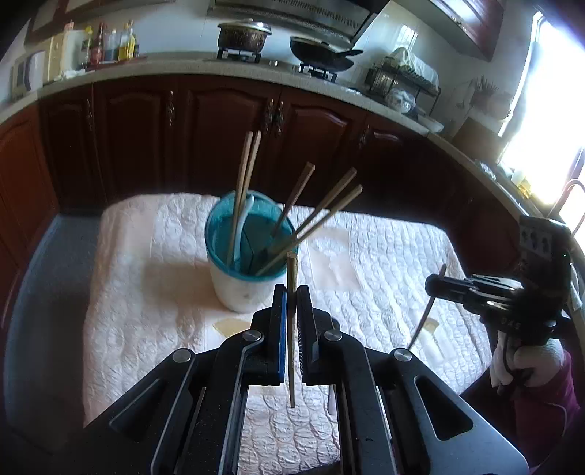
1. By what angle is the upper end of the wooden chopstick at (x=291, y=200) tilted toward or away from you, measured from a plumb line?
15 degrees away
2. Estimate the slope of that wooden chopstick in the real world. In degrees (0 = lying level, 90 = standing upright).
72 degrees
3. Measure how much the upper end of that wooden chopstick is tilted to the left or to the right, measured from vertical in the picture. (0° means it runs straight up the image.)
30 degrees right
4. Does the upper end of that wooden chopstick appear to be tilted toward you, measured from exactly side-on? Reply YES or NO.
YES
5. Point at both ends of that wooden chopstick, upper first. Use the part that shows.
(x=312, y=164) and (x=271, y=236)
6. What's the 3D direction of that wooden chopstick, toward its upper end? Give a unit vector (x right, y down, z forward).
x=0.47, y=-0.76, z=-0.45
